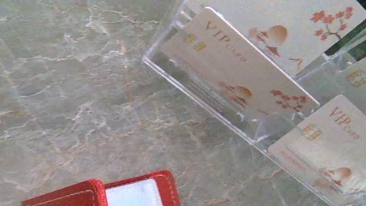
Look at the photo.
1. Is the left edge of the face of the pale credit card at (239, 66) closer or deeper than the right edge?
Deeper.
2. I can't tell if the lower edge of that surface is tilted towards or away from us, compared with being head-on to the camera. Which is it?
Away from us.
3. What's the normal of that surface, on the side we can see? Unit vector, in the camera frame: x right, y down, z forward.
(-0.43, 0.79, -0.43)
